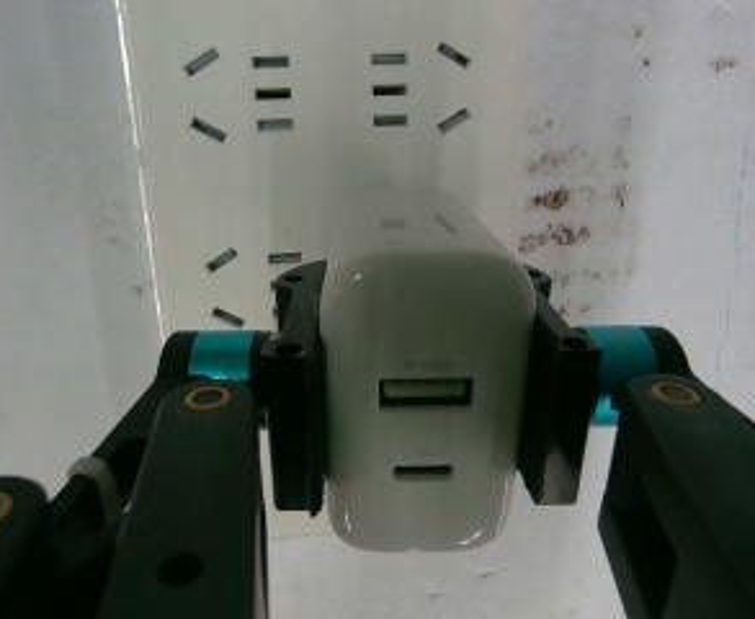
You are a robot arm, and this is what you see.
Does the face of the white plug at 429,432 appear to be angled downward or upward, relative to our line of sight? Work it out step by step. Normal (right, down, forward): x=0.08, y=0.34, z=-0.94
Result: Down.
